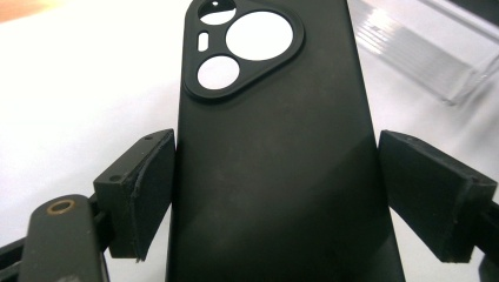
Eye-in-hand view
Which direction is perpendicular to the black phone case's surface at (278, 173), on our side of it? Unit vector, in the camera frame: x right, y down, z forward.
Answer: (-0.05, -0.35, -0.93)
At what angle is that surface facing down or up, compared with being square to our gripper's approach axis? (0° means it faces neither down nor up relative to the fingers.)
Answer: 38 degrees up.
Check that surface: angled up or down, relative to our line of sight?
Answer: Up.
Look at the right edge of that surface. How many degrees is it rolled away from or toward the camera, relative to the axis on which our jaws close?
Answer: 3 degrees toward.
